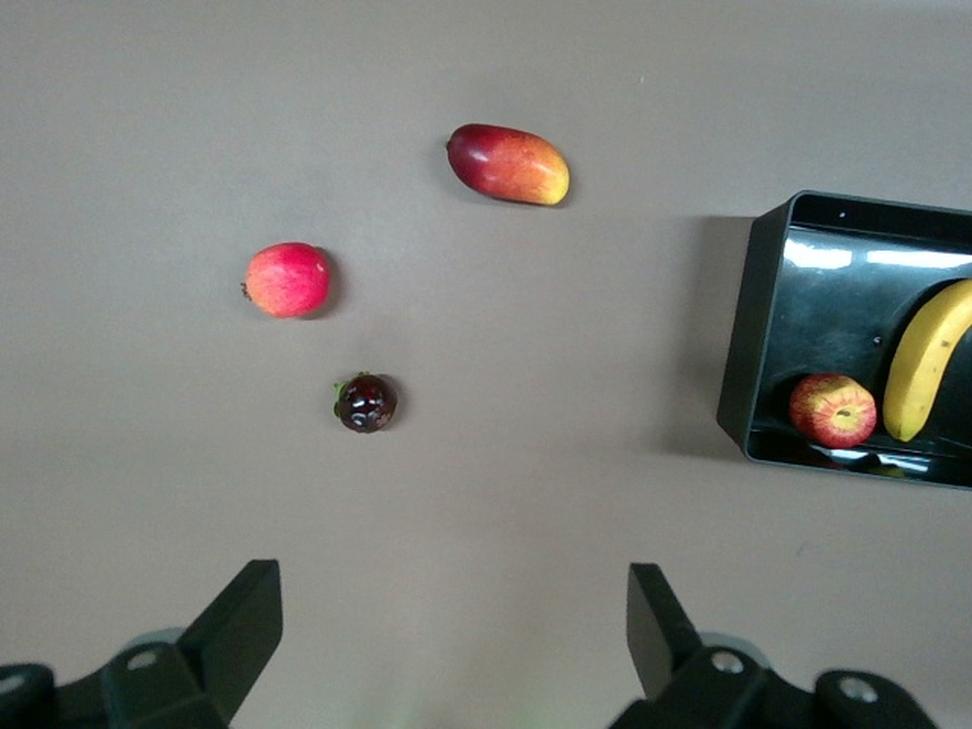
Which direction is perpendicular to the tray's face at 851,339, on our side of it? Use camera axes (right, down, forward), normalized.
(-0.05, 0.13, -0.99)
